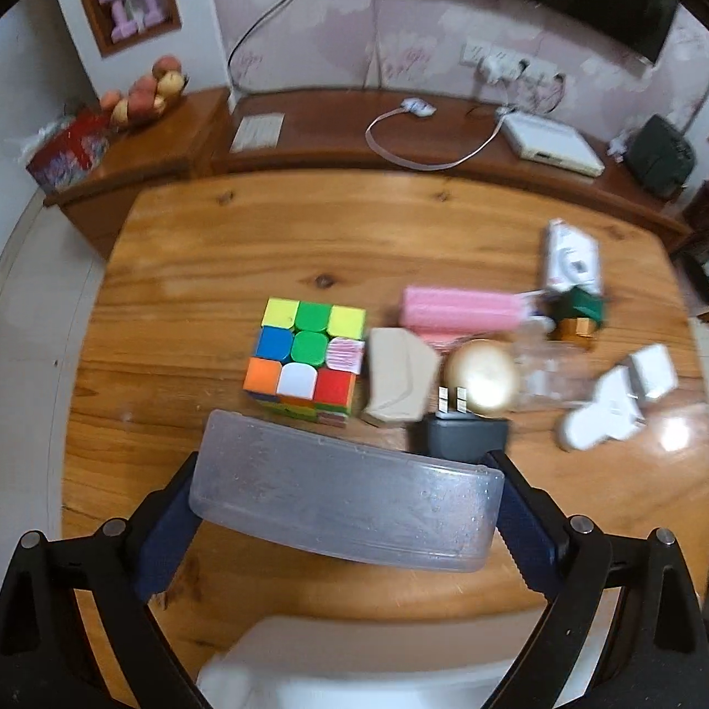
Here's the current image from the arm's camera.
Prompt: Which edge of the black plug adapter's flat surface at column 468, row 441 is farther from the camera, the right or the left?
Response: Right.

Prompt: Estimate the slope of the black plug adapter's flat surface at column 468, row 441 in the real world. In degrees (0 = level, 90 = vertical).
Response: 11°.

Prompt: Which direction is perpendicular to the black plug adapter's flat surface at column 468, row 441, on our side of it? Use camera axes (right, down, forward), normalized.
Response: x=0.10, y=-0.18, z=-0.98

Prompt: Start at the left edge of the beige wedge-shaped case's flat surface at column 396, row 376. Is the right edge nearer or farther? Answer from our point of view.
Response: Farther.

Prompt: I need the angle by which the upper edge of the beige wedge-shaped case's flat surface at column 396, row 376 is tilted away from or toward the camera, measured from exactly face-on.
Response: Away by 17°.

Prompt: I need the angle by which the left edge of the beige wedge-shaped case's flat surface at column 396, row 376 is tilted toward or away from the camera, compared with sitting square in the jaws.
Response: Toward by 4°.

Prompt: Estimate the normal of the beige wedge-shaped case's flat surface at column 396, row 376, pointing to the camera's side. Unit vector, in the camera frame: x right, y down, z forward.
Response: x=0.11, y=-0.35, z=-0.93

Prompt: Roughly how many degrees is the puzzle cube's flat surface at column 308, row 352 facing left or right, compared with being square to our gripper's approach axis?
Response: Left by 1°.

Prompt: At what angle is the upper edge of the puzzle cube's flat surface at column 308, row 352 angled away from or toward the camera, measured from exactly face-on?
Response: Away by 22°.

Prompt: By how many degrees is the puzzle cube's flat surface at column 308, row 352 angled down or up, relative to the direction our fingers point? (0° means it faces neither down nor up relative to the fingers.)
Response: Up by 36°.

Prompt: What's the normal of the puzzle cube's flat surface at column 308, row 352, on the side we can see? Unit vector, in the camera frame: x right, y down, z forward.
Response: x=0.03, y=-0.37, z=-0.93

